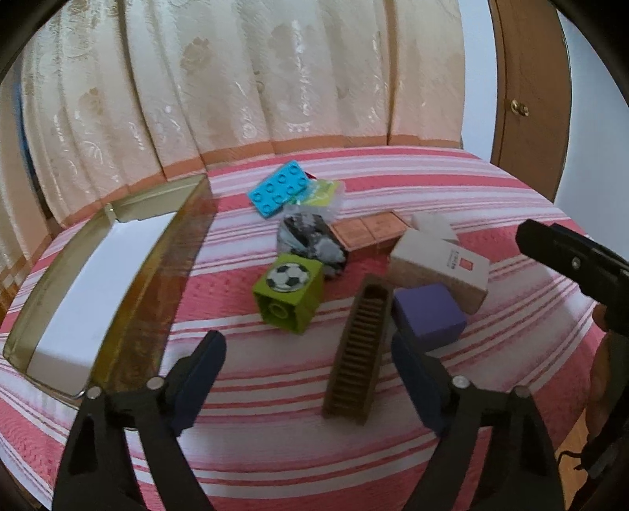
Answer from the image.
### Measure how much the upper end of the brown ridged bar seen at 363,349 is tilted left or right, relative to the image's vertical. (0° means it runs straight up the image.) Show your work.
Ends: upper 379,275; lower 342,422
Result: 14 degrees right

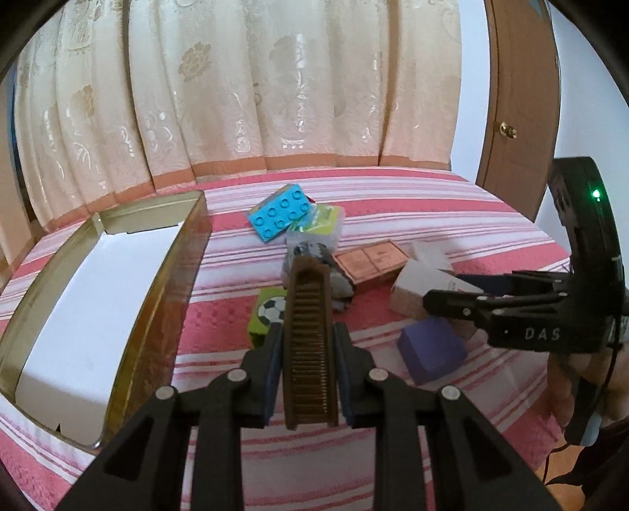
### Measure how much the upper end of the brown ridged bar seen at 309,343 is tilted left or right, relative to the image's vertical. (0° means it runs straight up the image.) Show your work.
Ends: upper 306,256; lower 312,429
Result: 2 degrees left

